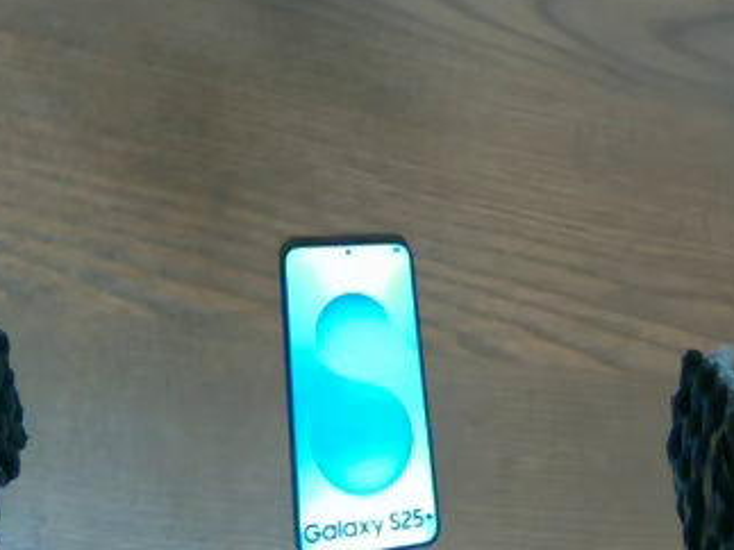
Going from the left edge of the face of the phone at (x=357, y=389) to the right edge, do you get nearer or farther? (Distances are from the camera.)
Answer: Farther.
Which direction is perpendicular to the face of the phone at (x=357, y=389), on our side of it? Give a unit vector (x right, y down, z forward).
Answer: [0.26, -0.14, -0.95]
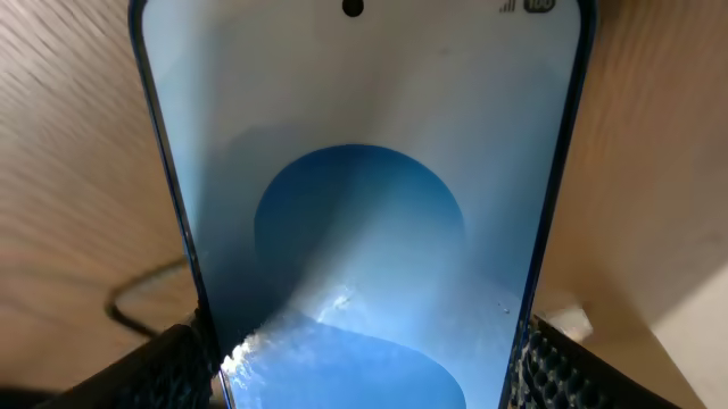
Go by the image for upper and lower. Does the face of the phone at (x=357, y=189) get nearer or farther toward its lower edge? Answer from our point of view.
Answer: Farther.
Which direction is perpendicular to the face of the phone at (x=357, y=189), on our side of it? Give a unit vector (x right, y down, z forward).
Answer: [-0.06, 0.40, -0.91]
